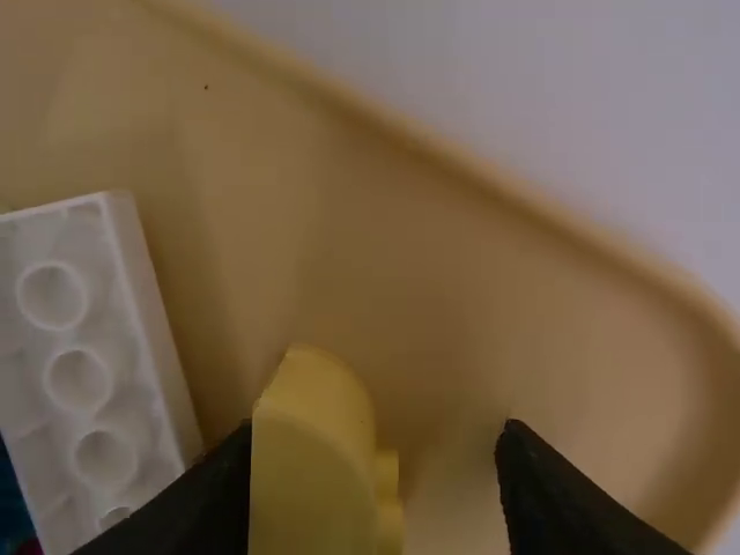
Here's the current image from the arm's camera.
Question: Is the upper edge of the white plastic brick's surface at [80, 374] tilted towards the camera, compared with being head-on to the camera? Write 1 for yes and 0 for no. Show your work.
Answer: Normal (right, down, forward): x=-0.04, y=0.12, z=-0.99
Result: 1

